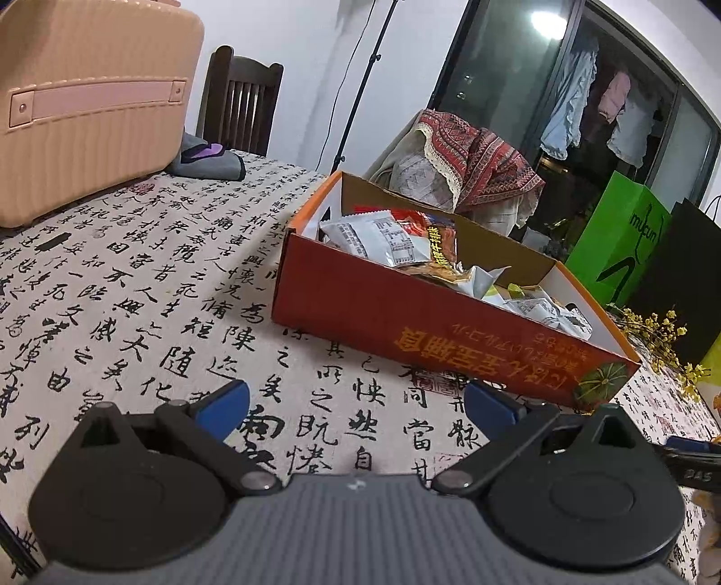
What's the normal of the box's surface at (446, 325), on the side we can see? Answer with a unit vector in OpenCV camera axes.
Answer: x=-0.09, y=0.54, z=-0.84
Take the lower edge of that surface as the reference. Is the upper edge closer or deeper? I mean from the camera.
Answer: closer
